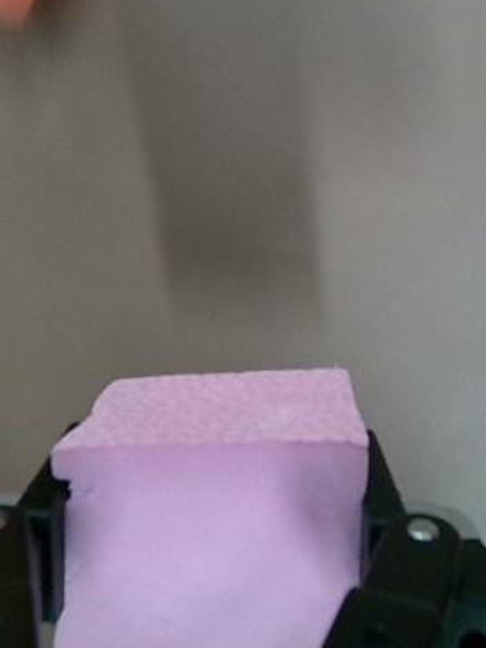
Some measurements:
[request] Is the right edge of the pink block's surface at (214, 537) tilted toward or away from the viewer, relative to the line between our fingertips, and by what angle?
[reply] 0°
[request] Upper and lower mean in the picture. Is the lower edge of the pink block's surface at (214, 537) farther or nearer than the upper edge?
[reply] Farther
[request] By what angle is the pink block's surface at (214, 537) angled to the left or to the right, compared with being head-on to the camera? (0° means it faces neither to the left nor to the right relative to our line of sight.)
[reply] 4° left
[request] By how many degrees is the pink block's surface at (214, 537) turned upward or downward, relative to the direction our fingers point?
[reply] 4° up
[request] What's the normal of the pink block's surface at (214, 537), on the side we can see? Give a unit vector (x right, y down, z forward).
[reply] (-0.03, 0.16, -0.99)
